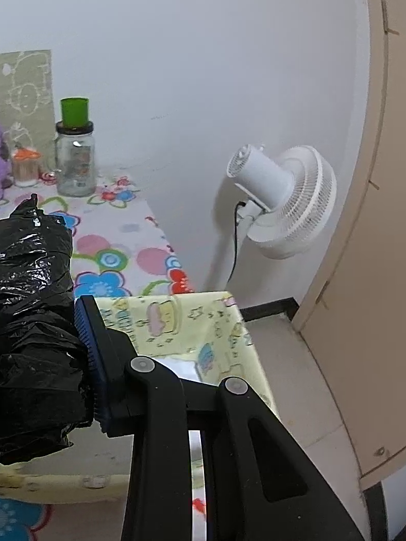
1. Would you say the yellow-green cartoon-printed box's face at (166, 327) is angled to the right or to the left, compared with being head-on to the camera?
To the right.
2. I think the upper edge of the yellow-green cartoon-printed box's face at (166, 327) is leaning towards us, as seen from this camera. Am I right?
Yep.
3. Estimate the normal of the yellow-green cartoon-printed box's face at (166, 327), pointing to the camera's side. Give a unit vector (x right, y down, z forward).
(0.36, 0.54, -0.76)
